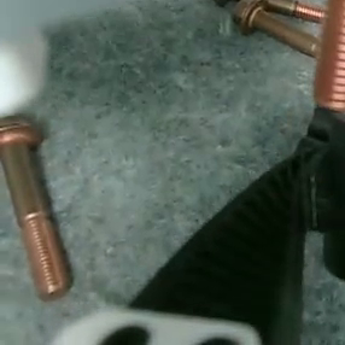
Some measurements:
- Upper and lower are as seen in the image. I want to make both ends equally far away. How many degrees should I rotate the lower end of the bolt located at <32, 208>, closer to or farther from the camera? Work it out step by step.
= Ends: lower <55, 298>; upper <9, 119>
Axis, upper to lower (right, down, forward): x=0.34, y=0.79, z=-0.51
Result: Turn it farther from the camera by 33 degrees
